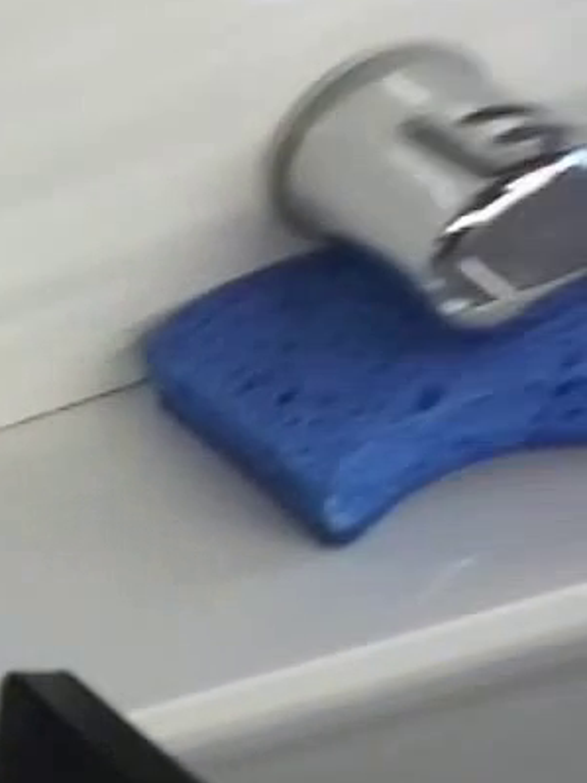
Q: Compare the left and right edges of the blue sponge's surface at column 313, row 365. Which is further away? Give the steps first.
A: Normal (right, down, forward): [-0.23, -0.64, -0.73]
Result: the left edge
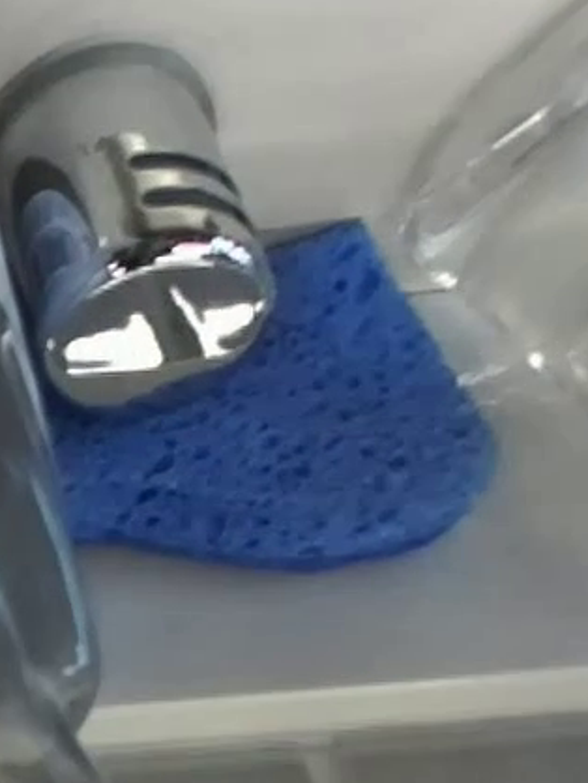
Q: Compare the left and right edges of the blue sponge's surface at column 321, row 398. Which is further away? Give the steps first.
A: Normal (right, down, forward): [0.28, -0.69, -0.66]
Result: the right edge
